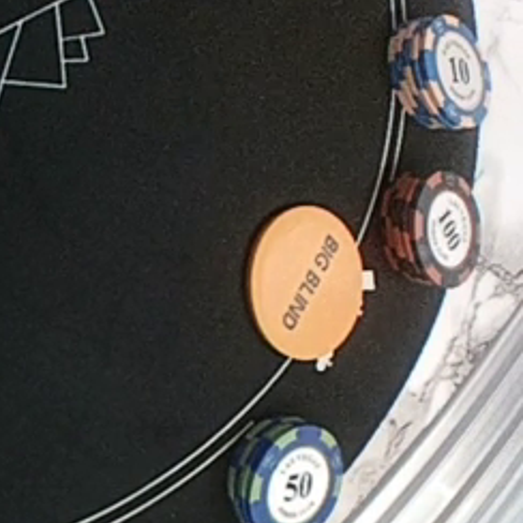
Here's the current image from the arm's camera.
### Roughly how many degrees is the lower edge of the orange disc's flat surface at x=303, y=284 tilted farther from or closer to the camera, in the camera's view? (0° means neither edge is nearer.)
4° farther from the camera

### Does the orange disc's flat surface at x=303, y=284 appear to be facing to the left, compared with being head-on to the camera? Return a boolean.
False

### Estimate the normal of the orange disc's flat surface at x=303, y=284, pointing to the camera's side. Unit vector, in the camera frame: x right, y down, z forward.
x=0.60, y=0.02, z=-0.80

